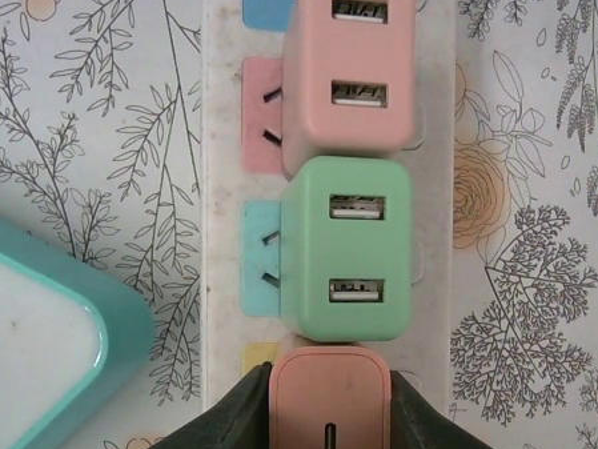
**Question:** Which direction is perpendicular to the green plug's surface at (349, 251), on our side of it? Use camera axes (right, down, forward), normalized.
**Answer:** (0.07, -0.12, -0.99)

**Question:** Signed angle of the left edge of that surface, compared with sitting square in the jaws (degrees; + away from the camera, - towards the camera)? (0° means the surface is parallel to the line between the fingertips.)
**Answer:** -8

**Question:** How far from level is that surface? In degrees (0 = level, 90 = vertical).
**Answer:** 2°

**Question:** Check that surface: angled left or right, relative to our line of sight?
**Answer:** Right

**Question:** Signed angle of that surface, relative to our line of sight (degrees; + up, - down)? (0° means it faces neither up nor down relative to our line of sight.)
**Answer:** 4

